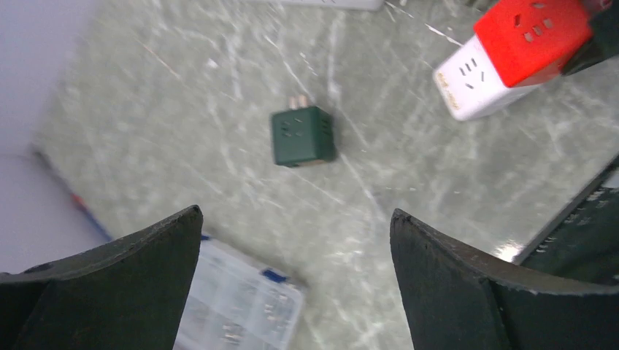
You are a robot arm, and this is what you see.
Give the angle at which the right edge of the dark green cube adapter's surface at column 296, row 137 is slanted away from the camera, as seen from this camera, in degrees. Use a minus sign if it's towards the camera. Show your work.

Normal (right, down, forward): [-0.34, -0.04, -0.94]
Result: -23

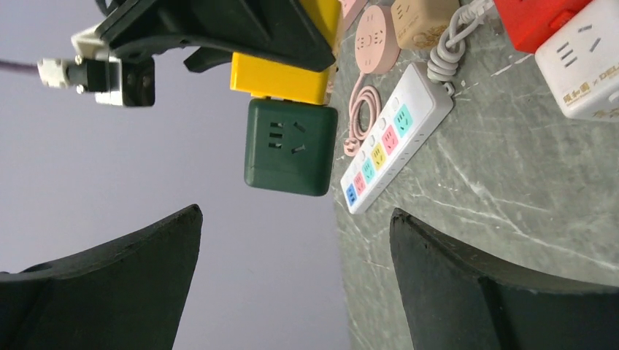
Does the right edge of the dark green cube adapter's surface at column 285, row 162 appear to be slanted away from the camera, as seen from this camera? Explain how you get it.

Normal (right, down, forward): [-0.11, 0.19, -0.98]
Result: no

